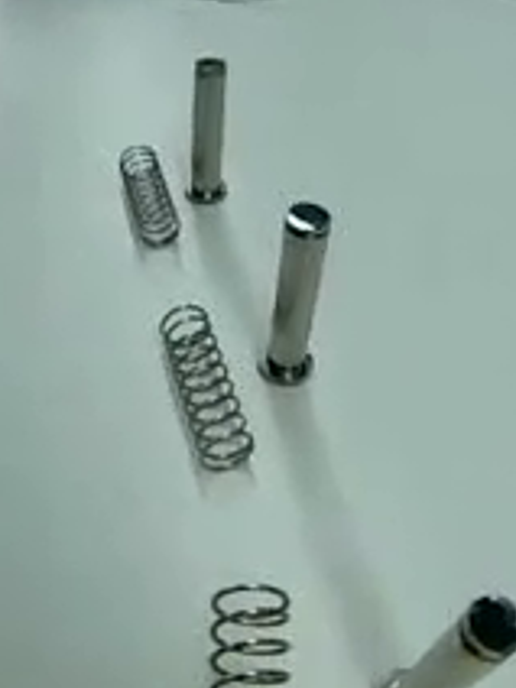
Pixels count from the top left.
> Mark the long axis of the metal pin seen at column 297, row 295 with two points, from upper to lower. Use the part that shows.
column 310, row 204 and column 283, row 385
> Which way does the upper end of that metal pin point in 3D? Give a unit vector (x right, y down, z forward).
[0.07, -0.67, -0.74]
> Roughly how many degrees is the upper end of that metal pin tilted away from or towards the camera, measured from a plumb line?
1° towards the camera.
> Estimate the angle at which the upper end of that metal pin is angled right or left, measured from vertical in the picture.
9° right.
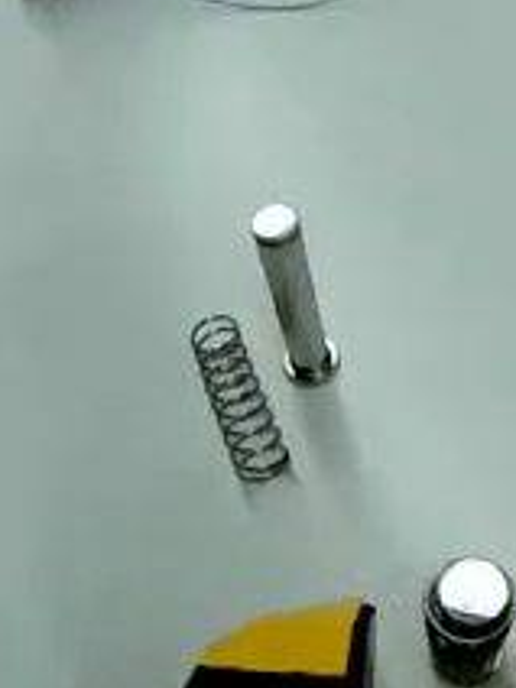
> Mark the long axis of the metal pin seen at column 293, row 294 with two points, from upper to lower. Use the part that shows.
column 271, row 205 and column 317, row 383
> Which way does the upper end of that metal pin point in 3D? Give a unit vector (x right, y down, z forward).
[-0.21, -0.60, -0.77]
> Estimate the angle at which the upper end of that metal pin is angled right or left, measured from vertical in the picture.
14° left.
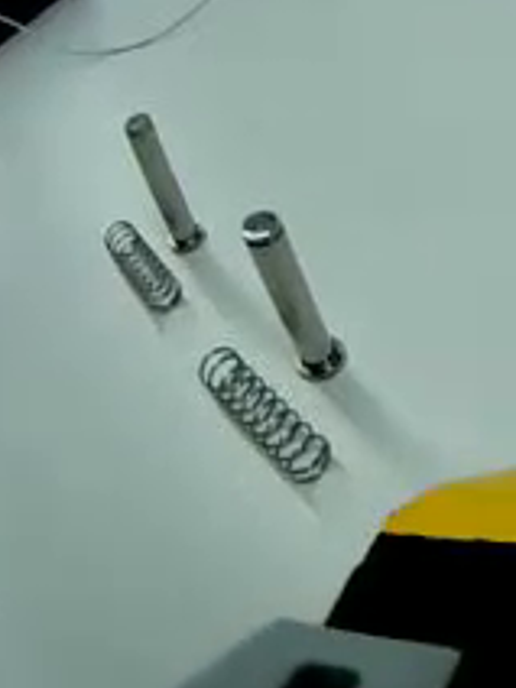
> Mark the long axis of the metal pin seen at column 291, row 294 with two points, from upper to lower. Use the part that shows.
column 254, row 212 and column 331, row 375
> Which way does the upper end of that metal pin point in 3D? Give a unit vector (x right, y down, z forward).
[-0.35, -0.61, -0.71]
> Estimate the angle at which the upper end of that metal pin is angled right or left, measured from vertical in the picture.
25° left.
